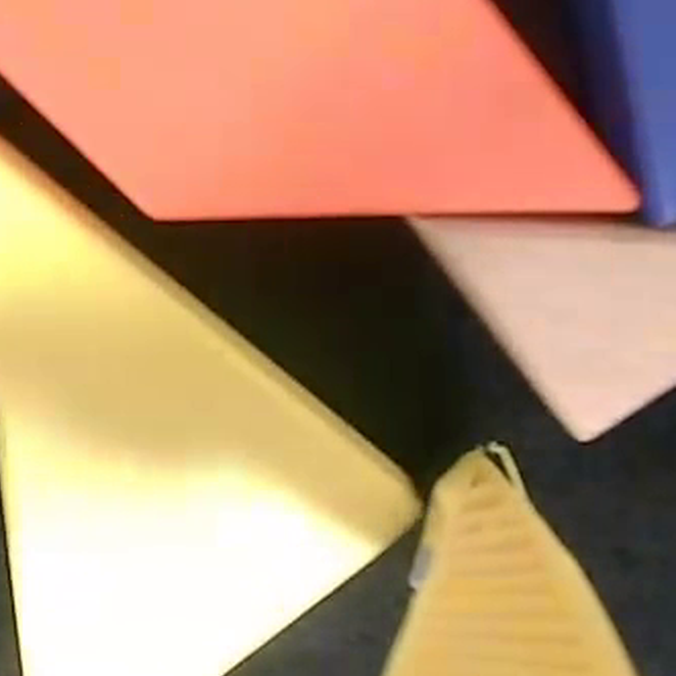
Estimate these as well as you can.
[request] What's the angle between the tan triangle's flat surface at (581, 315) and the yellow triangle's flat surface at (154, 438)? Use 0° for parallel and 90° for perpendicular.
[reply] 7 deg
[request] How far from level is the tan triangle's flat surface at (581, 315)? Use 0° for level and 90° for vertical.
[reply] 4 deg
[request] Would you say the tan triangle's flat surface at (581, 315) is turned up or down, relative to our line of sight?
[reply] Down
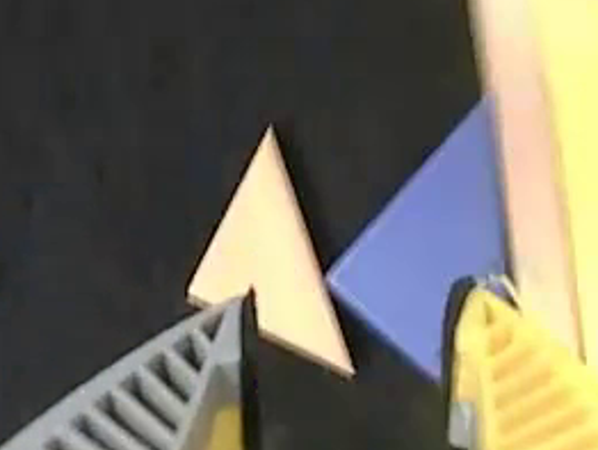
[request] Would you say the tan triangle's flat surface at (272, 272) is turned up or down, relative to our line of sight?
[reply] Down
